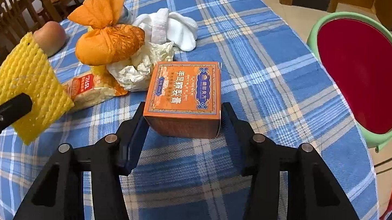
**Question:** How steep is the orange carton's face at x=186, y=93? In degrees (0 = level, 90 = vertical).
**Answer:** 5°

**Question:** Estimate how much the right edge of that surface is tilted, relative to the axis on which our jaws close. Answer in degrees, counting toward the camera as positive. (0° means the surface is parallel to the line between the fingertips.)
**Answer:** 6

